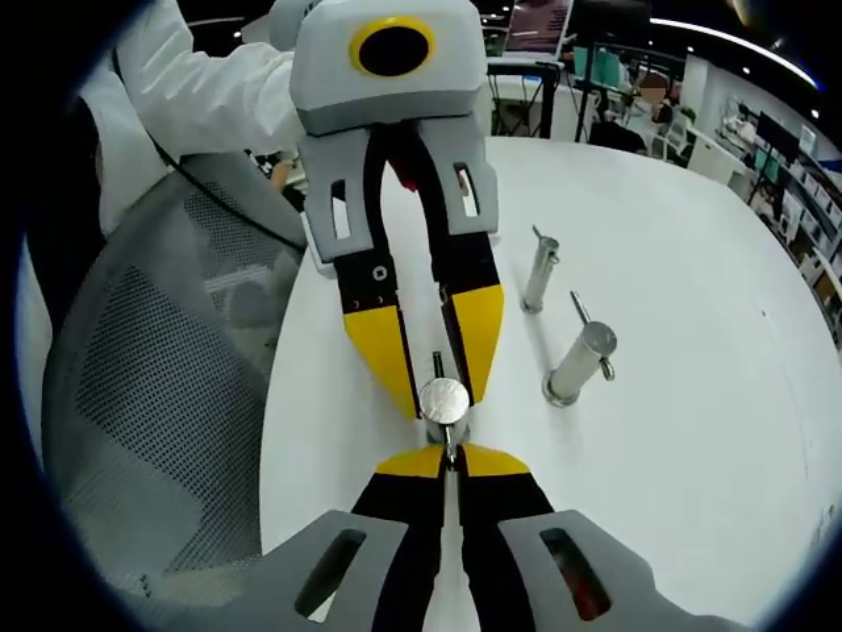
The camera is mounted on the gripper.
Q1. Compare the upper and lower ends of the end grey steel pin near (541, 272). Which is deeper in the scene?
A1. the lower end

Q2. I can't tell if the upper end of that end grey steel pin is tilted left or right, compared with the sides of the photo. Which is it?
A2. right

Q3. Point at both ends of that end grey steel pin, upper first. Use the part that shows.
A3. (552, 232) and (528, 313)

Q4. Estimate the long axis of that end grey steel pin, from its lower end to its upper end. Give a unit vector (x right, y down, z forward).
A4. [-0.09, -0.61, -0.79]

